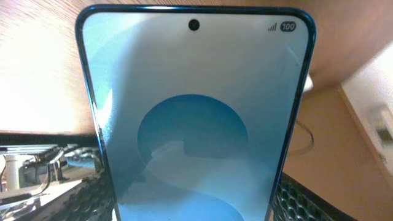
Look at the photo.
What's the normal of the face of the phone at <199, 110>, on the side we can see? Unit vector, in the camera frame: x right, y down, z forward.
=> [-0.01, 0.40, -0.92]
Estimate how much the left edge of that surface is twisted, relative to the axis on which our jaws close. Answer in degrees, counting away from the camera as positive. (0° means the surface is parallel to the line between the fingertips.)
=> 0
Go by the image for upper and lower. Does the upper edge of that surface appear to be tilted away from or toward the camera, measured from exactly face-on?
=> Toward.
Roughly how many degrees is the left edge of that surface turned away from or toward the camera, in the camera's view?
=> 0°.
